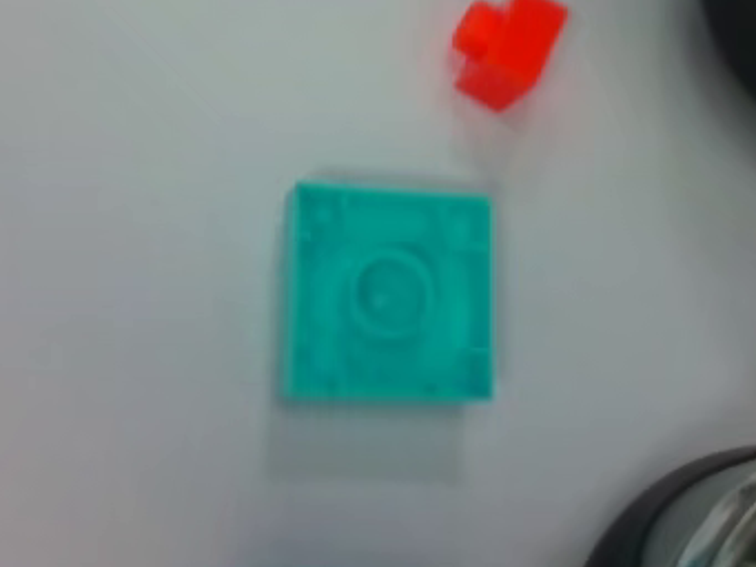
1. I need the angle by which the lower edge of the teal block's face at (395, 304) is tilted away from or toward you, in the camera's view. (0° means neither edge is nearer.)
toward by 4°
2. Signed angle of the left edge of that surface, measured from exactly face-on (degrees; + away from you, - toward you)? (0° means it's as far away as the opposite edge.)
-15
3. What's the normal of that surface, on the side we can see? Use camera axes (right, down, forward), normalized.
x=0.25, y=-0.09, z=-0.96
